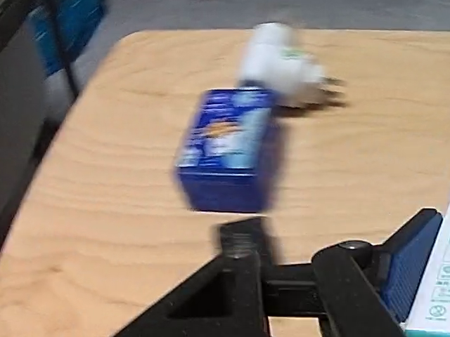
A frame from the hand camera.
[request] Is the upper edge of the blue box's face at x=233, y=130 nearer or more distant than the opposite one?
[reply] more distant
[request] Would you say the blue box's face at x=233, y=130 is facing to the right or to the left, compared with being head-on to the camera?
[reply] to the left
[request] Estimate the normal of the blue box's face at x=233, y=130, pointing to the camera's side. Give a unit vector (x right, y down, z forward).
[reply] (-0.22, -0.73, -0.65)
